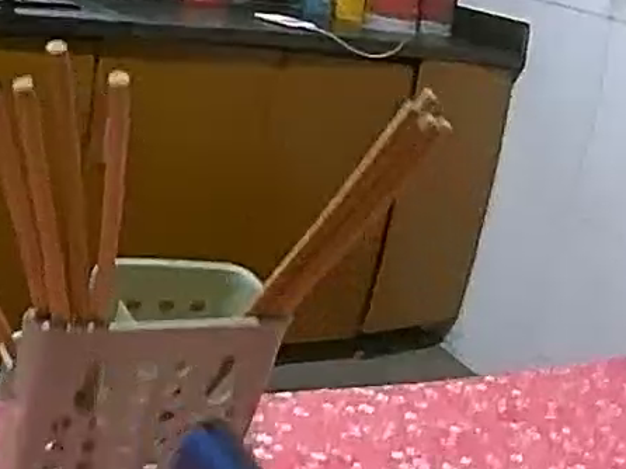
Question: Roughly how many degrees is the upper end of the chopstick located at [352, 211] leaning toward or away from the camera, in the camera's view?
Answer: Toward by 23 deg

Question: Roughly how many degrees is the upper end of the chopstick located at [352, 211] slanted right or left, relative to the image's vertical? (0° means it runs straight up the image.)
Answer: Right by 38 deg

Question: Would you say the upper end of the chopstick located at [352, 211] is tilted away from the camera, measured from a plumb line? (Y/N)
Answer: N

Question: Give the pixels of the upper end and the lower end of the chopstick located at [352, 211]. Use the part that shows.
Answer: [437, 98] and [261, 320]

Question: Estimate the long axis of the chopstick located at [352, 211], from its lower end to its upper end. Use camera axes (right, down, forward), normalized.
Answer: x=0.58, y=-0.69, z=-0.43

